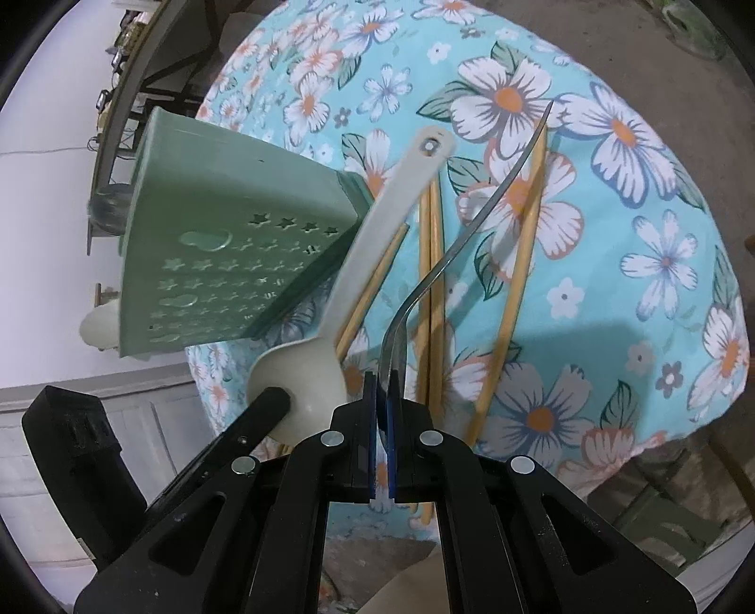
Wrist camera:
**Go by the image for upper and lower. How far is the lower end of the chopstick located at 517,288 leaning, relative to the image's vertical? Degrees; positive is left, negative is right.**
13

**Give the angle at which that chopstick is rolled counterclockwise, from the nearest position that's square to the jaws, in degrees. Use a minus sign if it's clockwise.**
-11

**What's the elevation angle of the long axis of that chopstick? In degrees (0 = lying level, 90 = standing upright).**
1°

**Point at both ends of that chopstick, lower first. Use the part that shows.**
466,445 and 540,127

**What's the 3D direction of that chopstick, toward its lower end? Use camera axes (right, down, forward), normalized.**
x=-0.19, y=0.96, z=0.19

